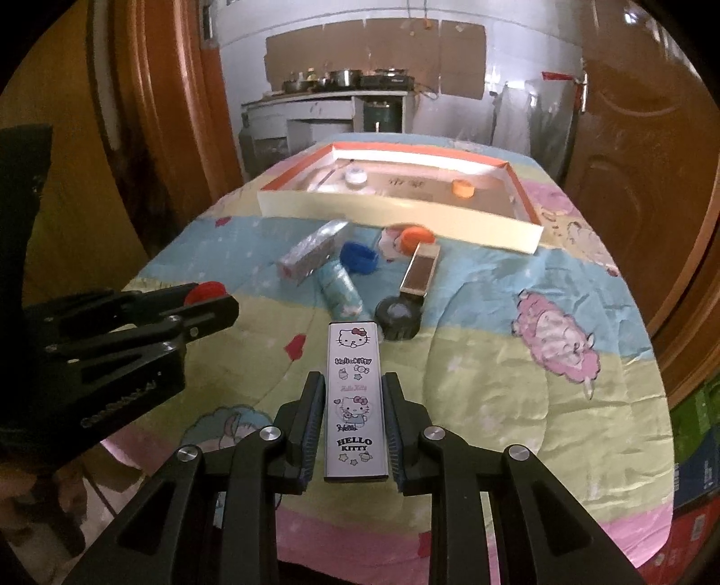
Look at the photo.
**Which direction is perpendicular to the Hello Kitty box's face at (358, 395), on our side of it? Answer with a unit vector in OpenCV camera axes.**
[-0.02, -0.75, -0.66]

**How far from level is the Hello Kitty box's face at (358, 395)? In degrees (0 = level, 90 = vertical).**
2°

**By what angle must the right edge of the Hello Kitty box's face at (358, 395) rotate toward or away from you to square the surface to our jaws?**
turn it 2° away from me

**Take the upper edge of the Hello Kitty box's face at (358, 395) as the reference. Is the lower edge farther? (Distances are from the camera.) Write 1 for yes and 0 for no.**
0

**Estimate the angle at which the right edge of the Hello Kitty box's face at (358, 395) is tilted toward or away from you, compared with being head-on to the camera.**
2° toward me

